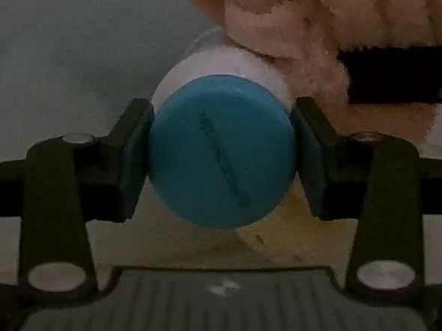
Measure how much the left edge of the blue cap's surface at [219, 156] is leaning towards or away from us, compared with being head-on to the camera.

Away from us by 3 deg.

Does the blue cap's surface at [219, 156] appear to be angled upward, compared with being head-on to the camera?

No.

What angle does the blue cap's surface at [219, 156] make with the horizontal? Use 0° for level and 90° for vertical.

39 deg.

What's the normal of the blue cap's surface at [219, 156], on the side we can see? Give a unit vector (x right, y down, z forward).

x=-0.05, y=0.31, z=-0.95

